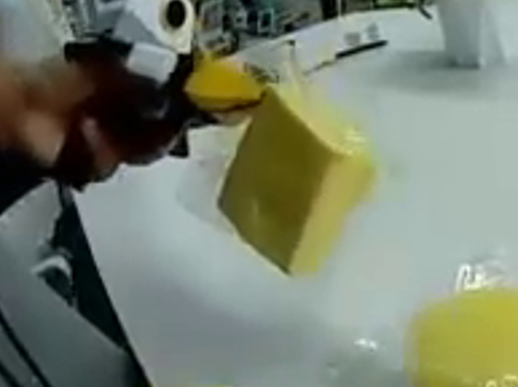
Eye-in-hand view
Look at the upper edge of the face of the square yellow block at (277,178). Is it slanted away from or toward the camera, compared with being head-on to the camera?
Away
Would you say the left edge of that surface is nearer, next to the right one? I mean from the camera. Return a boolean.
False
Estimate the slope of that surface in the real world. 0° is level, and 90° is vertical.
55 degrees
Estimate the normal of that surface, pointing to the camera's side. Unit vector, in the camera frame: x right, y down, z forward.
x=-0.69, y=-0.10, z=-0.71
